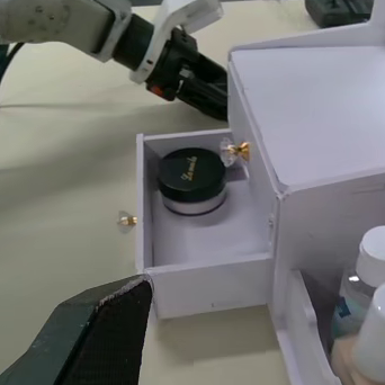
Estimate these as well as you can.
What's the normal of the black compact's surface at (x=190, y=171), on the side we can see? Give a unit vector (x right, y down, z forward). (-0.07, -0.70, -0.71)
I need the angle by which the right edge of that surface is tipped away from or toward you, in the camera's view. 6 degrees toward me
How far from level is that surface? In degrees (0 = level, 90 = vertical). 4 degrees
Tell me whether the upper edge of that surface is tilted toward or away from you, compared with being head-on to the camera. away from me
